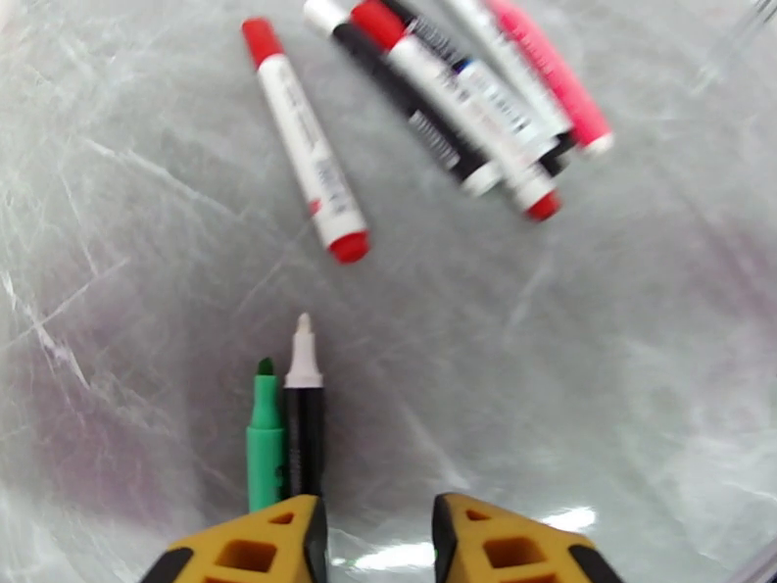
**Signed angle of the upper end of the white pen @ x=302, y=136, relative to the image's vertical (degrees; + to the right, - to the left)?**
-23

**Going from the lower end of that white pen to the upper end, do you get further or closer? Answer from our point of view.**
Further.

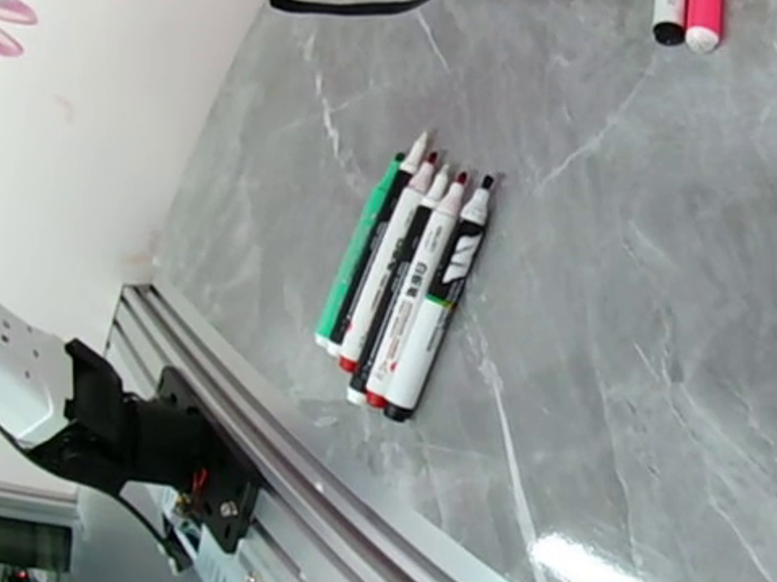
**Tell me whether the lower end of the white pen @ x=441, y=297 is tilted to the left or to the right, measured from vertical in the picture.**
To the left.

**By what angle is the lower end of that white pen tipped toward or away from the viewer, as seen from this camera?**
Away from the viewer by 4°.

